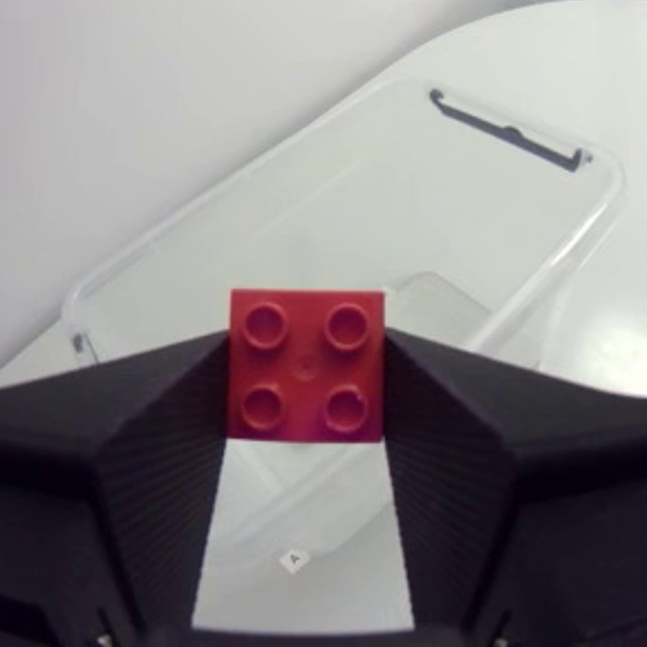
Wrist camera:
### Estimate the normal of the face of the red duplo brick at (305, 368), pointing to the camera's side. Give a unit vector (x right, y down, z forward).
(-0.02, -0.03, -1.00)

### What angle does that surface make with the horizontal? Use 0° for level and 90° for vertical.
35 deg

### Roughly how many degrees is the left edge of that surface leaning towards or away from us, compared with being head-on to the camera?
3 deg away

